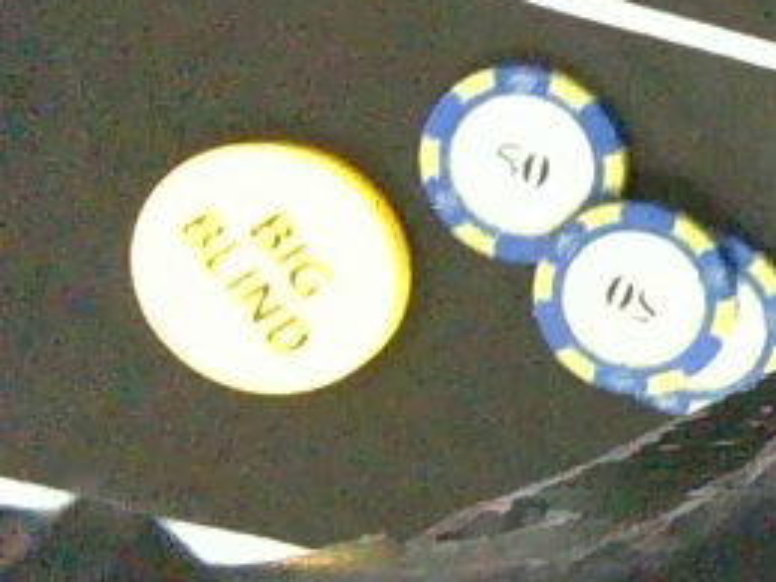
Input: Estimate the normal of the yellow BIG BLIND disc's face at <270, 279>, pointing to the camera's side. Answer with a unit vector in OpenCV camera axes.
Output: [-0.50, 0.24, -0.83]
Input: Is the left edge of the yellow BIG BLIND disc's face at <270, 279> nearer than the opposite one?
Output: nope
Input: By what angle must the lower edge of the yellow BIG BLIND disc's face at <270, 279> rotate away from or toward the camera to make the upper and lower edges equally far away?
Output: turn it 16° toward the camera
